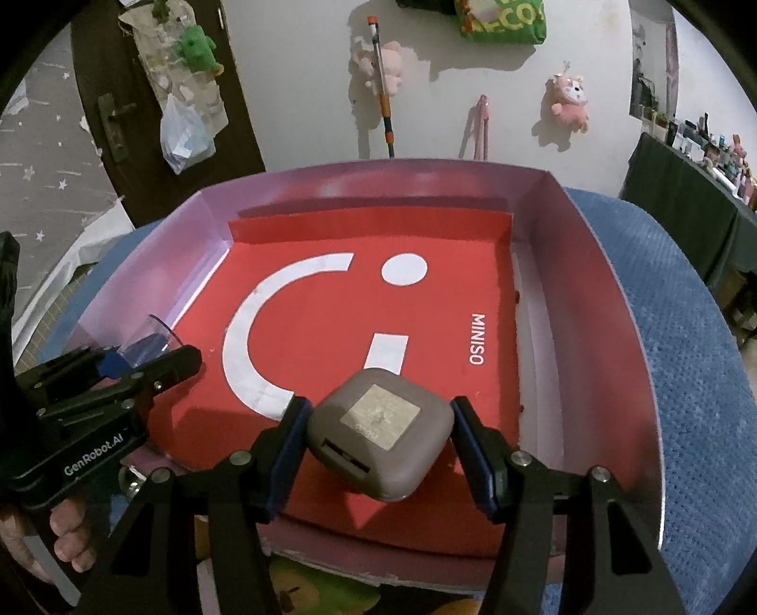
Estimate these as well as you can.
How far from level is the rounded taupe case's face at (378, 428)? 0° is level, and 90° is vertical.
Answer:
13°
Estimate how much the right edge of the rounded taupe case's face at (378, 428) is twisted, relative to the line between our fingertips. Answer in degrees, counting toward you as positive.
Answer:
2
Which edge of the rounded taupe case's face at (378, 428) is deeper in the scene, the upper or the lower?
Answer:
upper
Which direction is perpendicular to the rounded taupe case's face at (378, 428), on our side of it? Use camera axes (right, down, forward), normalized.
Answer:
x=-0.03, y=-0.81, z=-0.58
